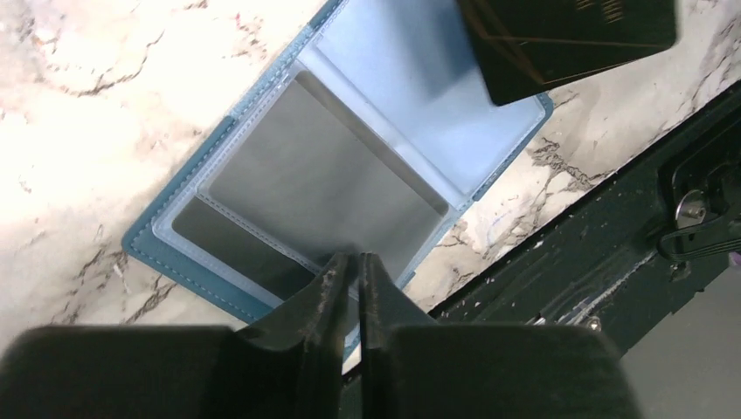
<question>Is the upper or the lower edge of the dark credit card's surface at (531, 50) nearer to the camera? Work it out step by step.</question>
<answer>Normal (right, down, forward): (-0.28, 0.68, -0.68)
Result: Upper.</answer>
